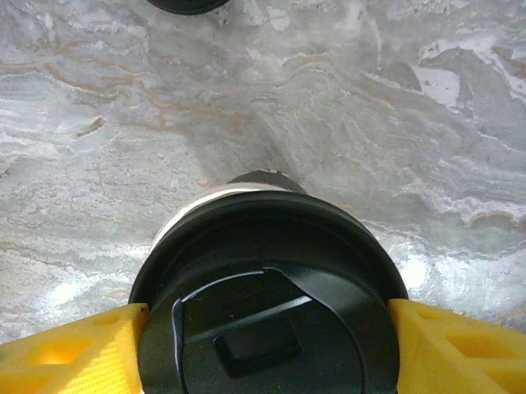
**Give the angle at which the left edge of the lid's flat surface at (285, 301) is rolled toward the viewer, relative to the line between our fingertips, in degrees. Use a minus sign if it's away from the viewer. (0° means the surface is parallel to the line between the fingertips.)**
0

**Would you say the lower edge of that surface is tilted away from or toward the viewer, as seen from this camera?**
away from the viewer

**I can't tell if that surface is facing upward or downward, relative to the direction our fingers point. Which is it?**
upward

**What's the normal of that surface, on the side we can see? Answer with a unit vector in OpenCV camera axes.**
(0.00, 0.26, -0.97)

